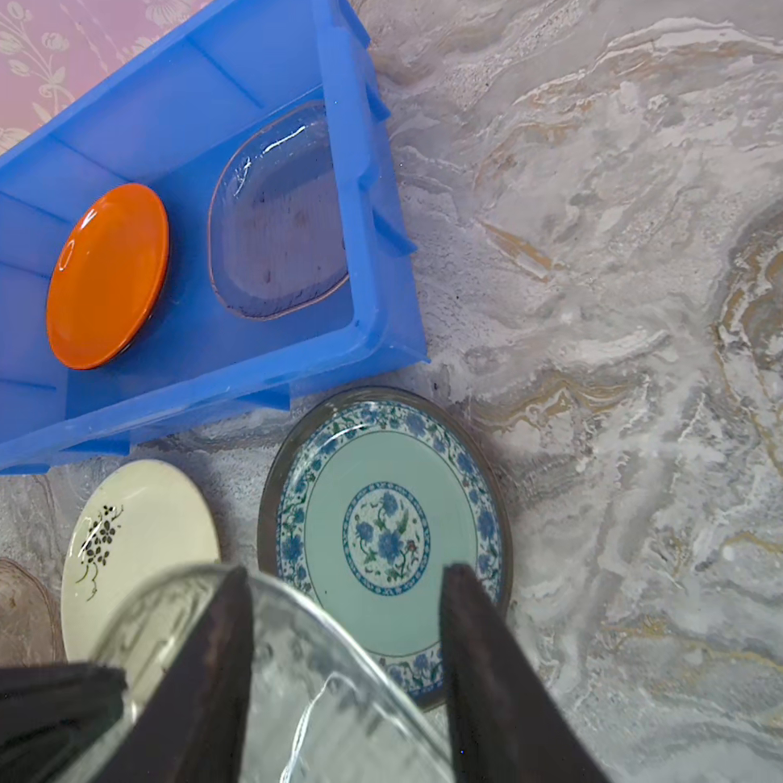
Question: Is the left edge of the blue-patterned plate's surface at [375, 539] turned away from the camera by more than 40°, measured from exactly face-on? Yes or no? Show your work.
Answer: Normal (right, down, forward): x=-0.44, y=-0.12, z=-0.89
Result: no

